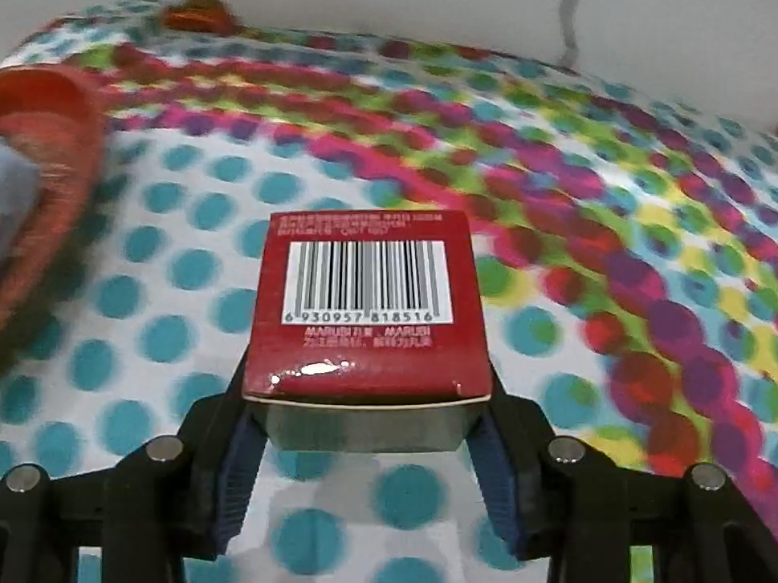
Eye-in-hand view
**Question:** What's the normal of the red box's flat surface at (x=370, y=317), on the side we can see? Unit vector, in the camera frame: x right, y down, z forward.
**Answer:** x=0.01, y=-0.52, z=-0.85

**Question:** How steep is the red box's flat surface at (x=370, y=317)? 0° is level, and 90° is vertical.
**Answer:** 4 deg

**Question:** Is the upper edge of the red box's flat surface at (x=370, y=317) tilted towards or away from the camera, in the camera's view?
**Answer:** away

